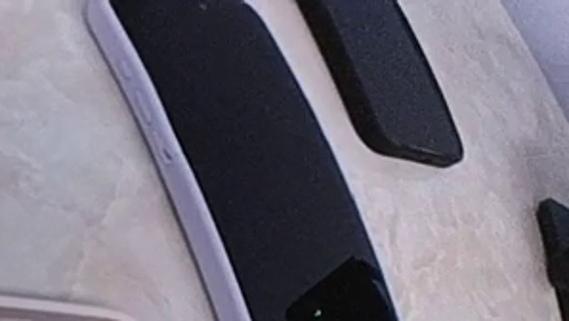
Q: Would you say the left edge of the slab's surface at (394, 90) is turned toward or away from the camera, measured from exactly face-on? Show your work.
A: Normal (right, down, forward): (0.65, -0.45, -0.61)
Result: Toward the camera.
